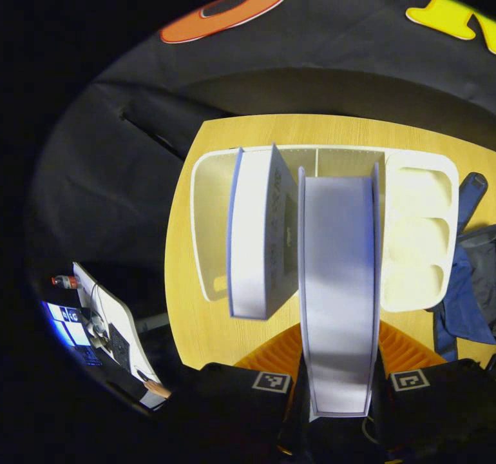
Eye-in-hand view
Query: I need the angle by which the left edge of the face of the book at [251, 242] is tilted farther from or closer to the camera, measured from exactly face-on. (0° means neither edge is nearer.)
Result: 20 degrees farther.
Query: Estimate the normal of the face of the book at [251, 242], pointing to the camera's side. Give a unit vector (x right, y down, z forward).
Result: x=-0.35, y=-0.14, z=-0.93
